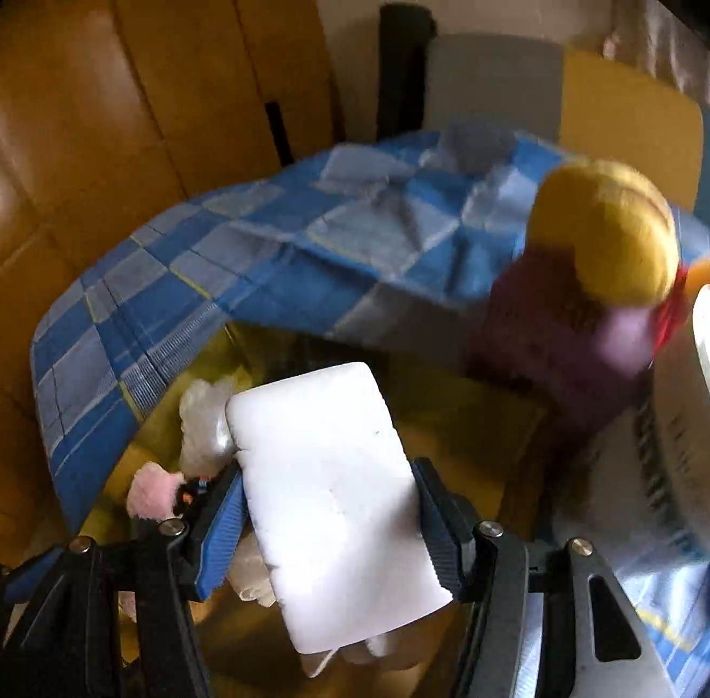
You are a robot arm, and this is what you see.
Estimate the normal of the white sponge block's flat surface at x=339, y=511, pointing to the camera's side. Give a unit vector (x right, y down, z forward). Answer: x=0.07, y=-0.47, z=-0.88
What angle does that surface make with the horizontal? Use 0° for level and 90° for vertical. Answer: 17 degrees
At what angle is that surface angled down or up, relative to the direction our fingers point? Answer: up by 38 degrees
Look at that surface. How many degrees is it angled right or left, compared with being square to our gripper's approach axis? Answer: 0 degrees
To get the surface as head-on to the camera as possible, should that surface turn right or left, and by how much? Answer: turn it left by 2 degrees
